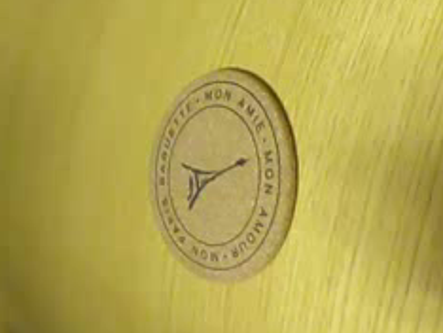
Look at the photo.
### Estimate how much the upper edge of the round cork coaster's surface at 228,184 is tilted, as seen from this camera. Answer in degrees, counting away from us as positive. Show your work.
Normal (right, down, forward): (-0.74, -0.09, -0.67)
Result: 5

